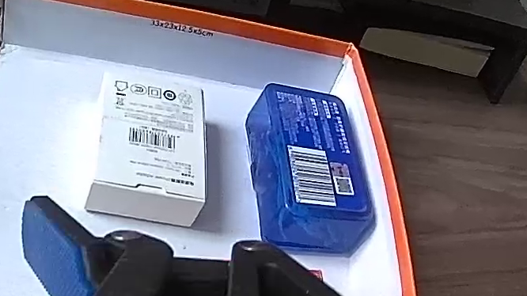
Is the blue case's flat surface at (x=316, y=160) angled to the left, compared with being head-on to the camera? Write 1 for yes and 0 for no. 0
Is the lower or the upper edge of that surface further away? the upper edge
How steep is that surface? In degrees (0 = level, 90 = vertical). 2 degrees
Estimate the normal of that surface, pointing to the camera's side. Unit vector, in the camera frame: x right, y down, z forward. [0.38, -0.61, -0.70]
